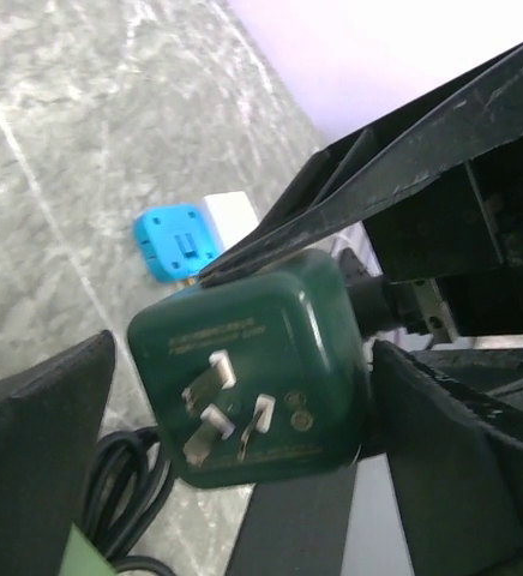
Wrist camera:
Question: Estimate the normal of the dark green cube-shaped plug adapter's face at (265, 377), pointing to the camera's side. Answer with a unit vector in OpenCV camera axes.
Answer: (-0.21, 0.17, -0.96)

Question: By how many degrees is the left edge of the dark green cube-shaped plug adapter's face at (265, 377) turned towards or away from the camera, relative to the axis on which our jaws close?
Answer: Away by 12 degrees.

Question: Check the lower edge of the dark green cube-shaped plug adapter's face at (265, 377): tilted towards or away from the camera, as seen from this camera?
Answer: Away.

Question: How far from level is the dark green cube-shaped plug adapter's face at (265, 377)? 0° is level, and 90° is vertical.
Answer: 69 degrees.

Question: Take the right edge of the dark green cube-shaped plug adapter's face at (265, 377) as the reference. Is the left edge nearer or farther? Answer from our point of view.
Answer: Farther.

